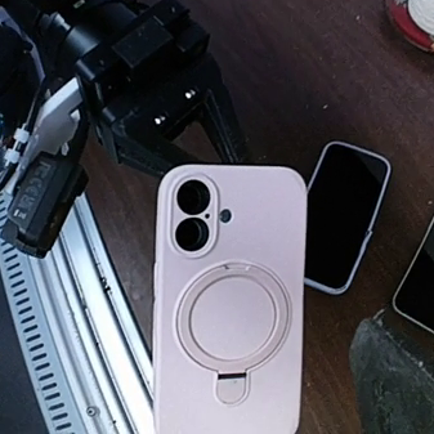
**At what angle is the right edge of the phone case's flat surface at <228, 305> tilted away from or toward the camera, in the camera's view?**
away by 13°

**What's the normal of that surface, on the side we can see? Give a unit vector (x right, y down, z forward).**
x=0.19, y=0.00, z=-0.98

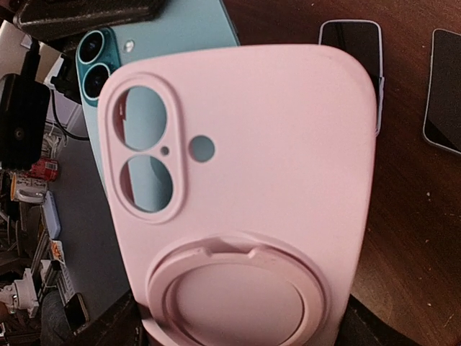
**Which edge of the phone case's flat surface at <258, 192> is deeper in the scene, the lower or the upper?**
lower

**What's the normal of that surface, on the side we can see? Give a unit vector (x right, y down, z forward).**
x=-0.14, y=0.21, z=-0.97

